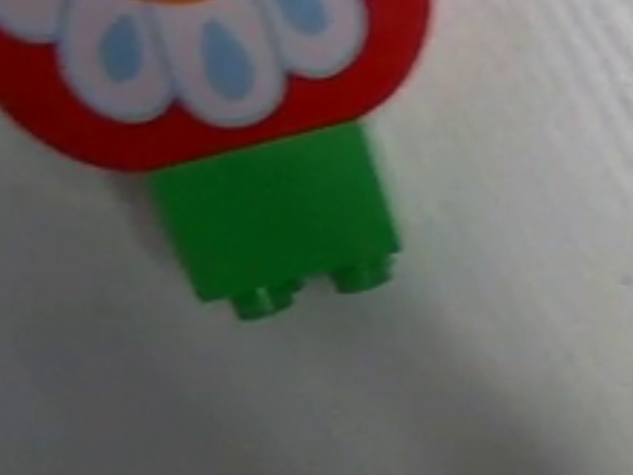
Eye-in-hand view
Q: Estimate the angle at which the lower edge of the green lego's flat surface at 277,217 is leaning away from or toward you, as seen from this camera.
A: 6 degrees away
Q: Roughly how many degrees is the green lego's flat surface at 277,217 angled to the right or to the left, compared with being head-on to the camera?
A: 6 degrees left
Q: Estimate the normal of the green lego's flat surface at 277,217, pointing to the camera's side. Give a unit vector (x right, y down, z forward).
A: [-0.08, 0.12, -0.99]
